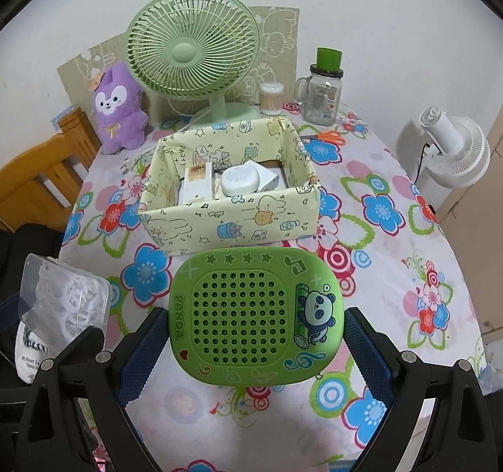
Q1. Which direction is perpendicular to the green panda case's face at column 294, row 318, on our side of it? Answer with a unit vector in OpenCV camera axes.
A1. x=-0.04, y=-0.33, z=-0.94

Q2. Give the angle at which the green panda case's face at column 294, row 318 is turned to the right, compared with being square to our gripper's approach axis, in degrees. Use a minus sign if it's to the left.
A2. -1

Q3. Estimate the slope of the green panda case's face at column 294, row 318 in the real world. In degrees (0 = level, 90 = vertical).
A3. 12°

